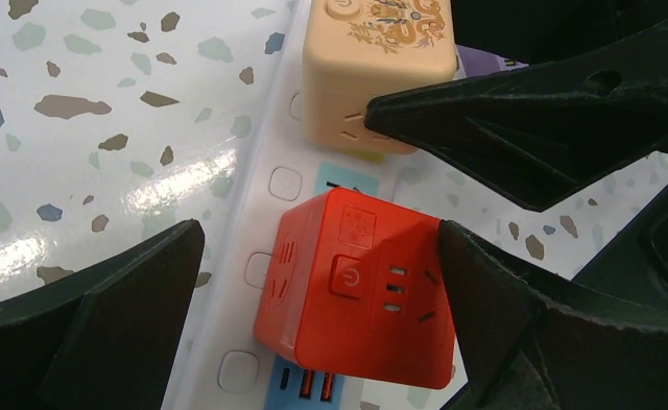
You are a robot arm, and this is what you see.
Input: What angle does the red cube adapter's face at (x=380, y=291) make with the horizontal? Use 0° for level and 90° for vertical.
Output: 3 degrees
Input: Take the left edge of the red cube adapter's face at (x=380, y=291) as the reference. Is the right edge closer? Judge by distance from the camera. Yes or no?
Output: no
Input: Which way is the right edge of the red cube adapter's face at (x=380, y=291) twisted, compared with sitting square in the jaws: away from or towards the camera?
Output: away from the camera
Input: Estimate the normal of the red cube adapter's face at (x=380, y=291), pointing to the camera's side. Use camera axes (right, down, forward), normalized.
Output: x=0.32, y=-0.13, z=-0.94
